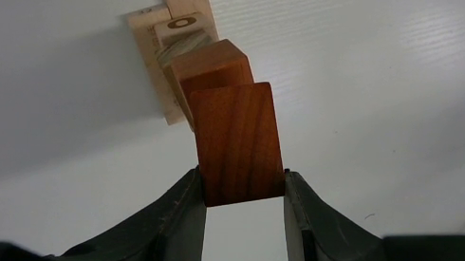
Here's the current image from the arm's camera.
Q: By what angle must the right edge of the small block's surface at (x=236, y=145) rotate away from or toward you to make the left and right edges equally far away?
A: turn it 4 deg toward me
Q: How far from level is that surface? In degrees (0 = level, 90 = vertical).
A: 33 deg
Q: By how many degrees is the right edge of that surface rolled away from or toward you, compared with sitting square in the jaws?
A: 8 deg away from me
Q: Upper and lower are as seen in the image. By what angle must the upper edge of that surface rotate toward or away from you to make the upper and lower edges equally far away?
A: 0 deg
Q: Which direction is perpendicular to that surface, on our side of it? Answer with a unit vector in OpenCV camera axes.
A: [0.06, -0.04, -1.00]
